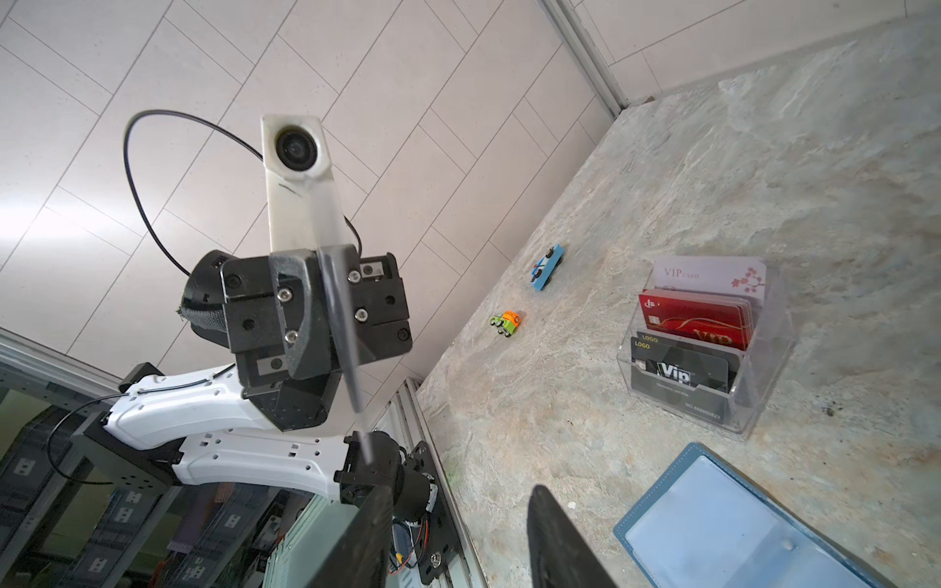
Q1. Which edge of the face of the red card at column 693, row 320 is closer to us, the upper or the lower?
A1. the upper edge

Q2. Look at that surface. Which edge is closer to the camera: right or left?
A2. the right edge

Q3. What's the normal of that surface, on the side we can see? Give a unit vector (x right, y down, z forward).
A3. x=-0.78, y=0.53, z=-0.32

